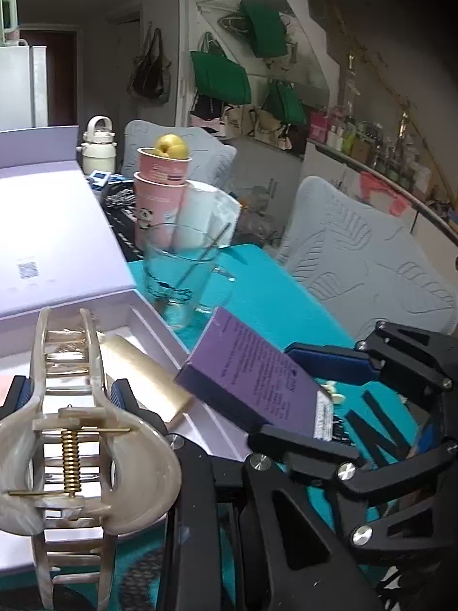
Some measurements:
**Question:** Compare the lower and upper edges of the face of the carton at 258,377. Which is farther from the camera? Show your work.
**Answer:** Normal (right, down, forward): [0.52, -0.67, -0.53]
Result: the upper edge

